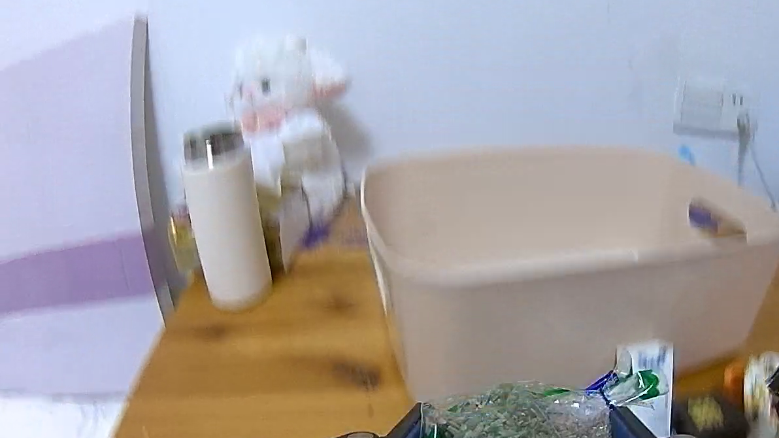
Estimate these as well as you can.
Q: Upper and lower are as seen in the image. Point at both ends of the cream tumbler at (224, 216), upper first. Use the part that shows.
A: (211, 125) and (244, 307)
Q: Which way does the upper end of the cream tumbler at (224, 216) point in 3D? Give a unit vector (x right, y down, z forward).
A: [-0.05, -0.93, -0.37]
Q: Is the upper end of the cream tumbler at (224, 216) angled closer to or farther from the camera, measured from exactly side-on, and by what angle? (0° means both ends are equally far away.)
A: 19° closer to the camera
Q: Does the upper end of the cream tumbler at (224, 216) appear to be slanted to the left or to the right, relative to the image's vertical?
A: to the left
